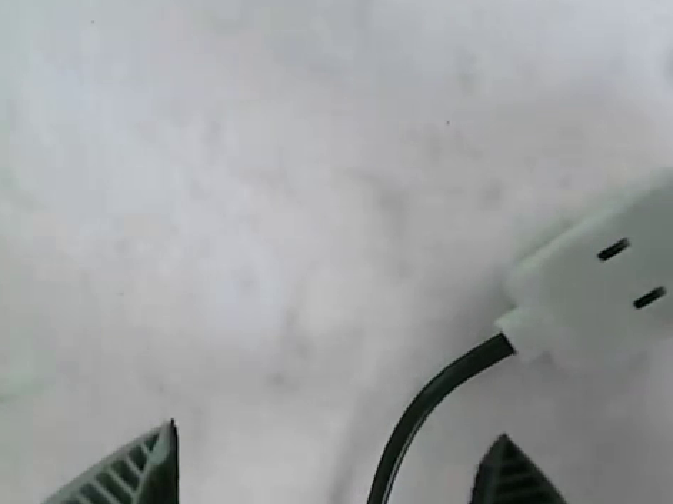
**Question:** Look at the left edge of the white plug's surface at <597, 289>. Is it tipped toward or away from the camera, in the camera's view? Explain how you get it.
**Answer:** Normal (right, down, forward): [0.08, -0.03, -1.00]
Result: Toward.

